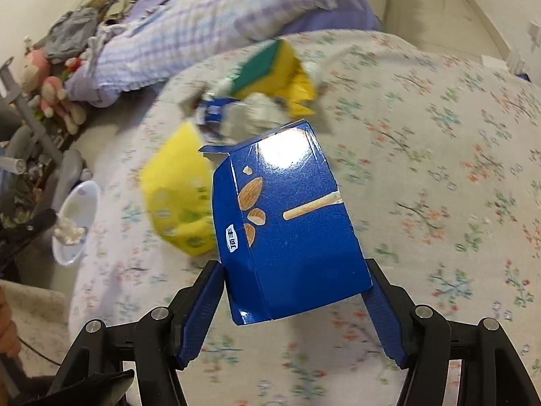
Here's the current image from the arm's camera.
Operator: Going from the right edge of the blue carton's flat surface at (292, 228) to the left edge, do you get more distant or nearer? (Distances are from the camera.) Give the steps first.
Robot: Normal (right, down, forward): (-0.29, -0.35, -0.89)
Result: More distant.
